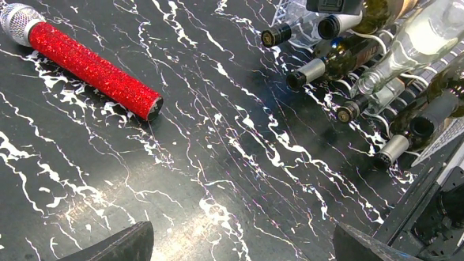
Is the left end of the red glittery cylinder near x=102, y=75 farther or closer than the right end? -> Farther.
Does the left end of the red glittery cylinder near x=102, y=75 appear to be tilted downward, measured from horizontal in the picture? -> No.
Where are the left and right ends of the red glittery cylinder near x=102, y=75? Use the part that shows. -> x=31, y=29 and x=159, y=111
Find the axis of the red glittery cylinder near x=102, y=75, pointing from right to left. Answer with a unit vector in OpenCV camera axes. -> (-0.84, -0.53, 0.13)
